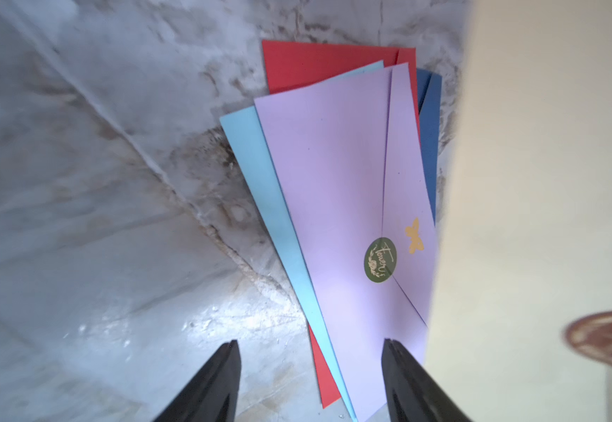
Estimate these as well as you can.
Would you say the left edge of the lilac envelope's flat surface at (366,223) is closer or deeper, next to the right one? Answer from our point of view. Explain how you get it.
Normal (right, down, forward): x=0.41, y=0.09, z=-0.91
Result: Closer
